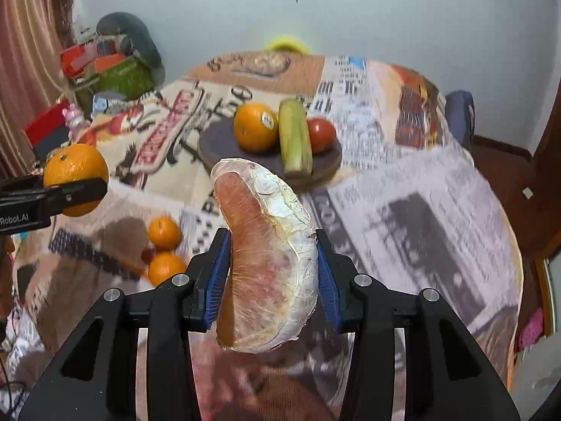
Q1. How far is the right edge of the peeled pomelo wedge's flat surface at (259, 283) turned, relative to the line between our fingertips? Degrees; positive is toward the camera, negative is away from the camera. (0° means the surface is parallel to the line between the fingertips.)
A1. 26

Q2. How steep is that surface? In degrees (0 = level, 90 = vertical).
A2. 29 degrees

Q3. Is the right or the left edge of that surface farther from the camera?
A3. left

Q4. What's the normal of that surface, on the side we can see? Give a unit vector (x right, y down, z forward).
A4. (-0.39, -0.25, -0.89)

